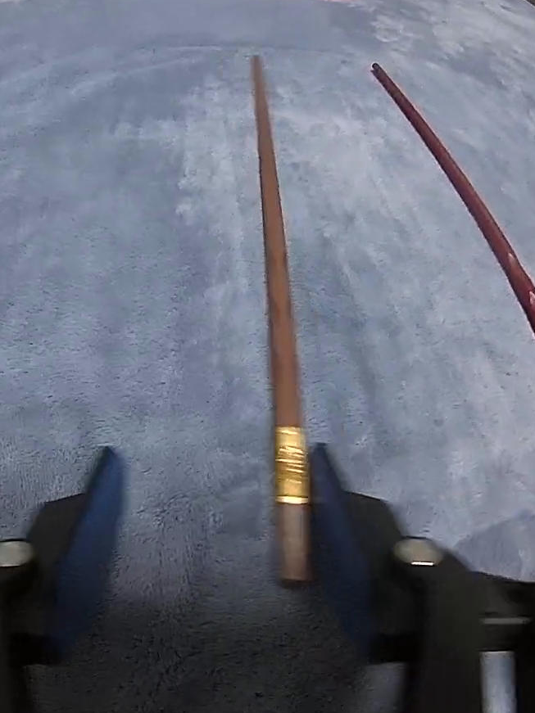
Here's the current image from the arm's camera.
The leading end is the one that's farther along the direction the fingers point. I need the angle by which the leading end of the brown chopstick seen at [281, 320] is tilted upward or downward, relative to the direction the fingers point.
42 degrees up

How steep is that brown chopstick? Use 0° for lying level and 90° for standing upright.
0 degrees

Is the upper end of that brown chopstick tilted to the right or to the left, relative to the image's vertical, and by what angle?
4 degrees left

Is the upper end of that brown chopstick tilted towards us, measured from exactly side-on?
no

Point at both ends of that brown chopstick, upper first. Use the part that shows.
[254, 57] and [295, 584]

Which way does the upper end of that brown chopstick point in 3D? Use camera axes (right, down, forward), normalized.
x=-0.05, y=-0.87, z=0.49

